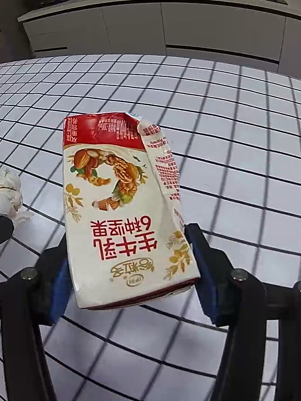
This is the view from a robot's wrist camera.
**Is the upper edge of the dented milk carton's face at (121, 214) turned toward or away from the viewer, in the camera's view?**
Away

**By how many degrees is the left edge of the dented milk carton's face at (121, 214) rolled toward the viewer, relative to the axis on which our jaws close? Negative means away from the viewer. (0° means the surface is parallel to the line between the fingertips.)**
4

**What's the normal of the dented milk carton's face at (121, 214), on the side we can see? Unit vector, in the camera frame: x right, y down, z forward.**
x=0.13, y=-0.44, z=-0.89

